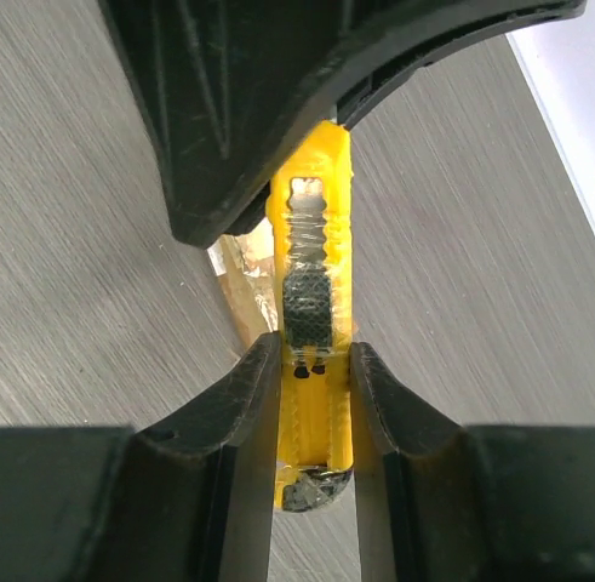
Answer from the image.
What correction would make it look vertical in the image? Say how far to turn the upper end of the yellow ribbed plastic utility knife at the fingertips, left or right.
0 degrees.

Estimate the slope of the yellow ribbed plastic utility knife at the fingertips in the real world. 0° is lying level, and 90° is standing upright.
8 degrees.

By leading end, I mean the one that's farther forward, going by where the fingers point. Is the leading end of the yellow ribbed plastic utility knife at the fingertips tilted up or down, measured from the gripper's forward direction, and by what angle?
Up by 44 degrees.

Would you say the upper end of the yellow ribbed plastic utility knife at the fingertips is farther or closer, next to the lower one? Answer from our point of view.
Closer.

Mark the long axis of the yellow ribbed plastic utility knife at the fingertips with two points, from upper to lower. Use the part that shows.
(310,121) and (313,511)

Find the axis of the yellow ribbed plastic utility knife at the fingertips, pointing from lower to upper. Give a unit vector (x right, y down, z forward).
x=-0.01, y=-1.00, z=-0.08

